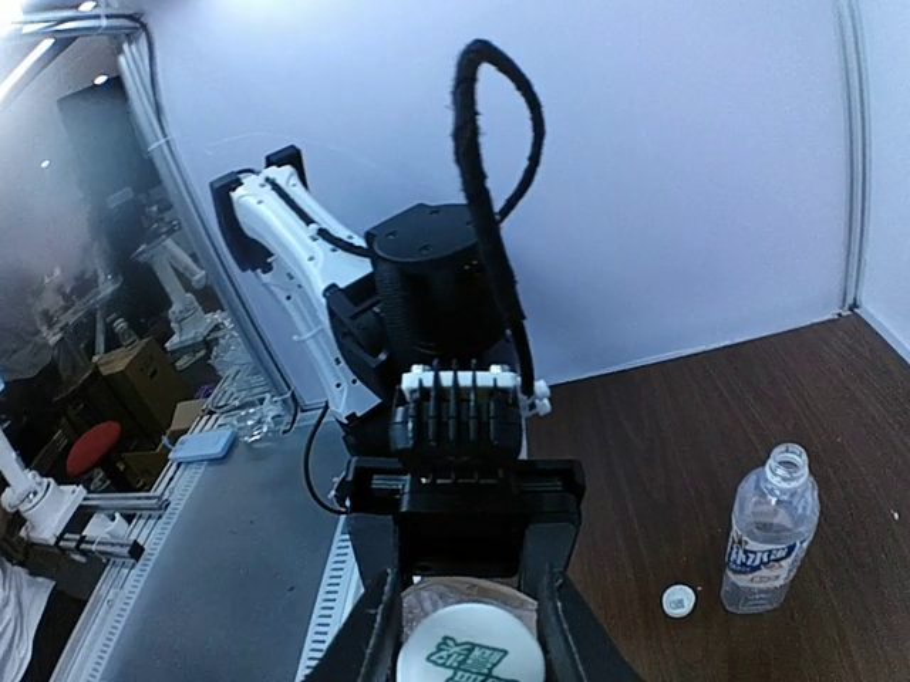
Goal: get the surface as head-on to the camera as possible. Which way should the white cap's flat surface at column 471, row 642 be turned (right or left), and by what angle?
Turn it 1 deg right.

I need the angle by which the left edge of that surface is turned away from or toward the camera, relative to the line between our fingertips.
1 deg away from the camera.

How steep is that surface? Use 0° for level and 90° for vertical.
22 deg.

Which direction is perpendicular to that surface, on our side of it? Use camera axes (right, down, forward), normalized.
x=-0.05, y=-0.67, z=-0.74

